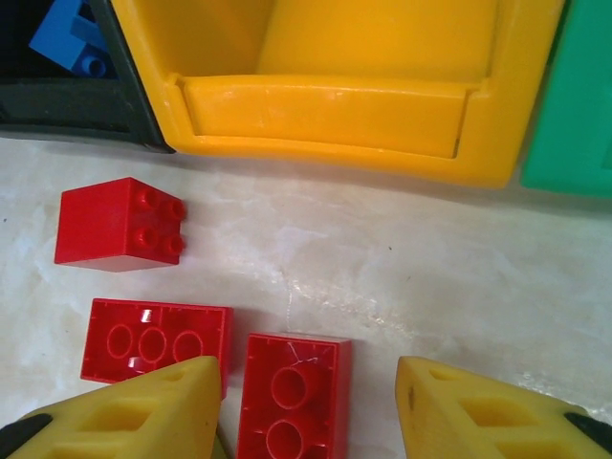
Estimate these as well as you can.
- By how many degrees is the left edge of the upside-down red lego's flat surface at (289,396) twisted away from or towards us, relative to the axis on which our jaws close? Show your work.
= Normal (right, down, forward): (-0.28, -0.21, -0.93)
Line between the fingertips: (1.00, 0.00, 0.00)
Result: away by 17 degrees
